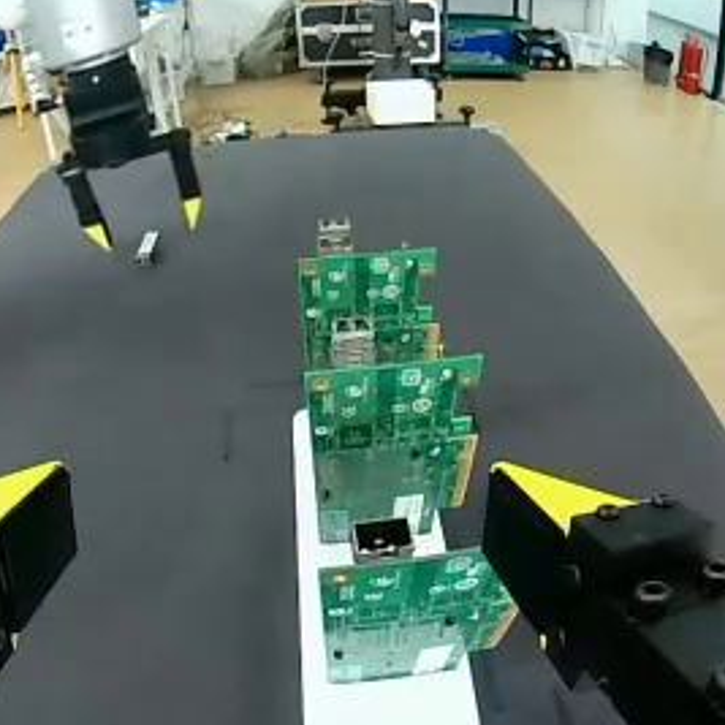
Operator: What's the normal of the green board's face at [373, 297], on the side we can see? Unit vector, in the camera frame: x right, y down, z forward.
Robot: (0.13, 0.66, -0.74)
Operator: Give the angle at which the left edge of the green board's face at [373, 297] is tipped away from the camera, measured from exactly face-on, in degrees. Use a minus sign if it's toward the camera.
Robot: -10
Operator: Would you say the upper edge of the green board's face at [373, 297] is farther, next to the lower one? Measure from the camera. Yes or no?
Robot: no
